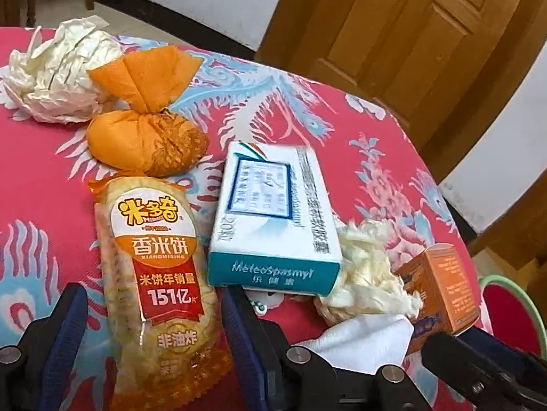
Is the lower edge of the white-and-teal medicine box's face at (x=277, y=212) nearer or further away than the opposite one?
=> nearer
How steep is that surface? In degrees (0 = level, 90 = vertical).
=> 19 deg
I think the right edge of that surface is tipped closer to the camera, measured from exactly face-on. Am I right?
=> no
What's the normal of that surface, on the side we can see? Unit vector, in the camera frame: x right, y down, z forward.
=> [0.20, -0.76, -0.61]
